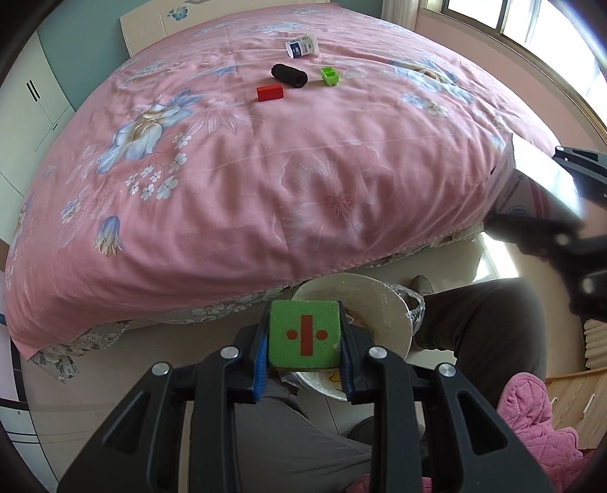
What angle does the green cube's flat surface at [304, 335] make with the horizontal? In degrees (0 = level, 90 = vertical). 7 degrees
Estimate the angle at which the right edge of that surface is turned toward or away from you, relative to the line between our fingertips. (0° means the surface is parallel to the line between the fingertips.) Toward by 2 degrees
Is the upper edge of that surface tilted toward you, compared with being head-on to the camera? No
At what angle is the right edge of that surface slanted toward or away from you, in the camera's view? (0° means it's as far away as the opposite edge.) Toward by 1 degree
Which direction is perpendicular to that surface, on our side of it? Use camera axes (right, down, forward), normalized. [-0.03, -0.53, -0.85]
